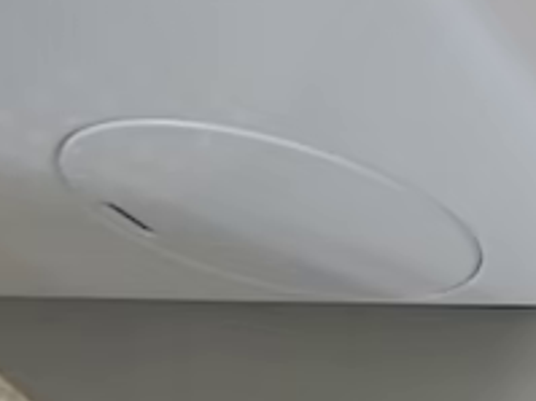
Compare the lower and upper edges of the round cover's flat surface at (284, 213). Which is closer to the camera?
The upper edge.

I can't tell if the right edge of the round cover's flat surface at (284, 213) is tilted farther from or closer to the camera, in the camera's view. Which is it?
Closer to the camera.

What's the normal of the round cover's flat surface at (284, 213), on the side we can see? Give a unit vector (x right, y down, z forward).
x=-0.32, y=0.87, z=-0.37

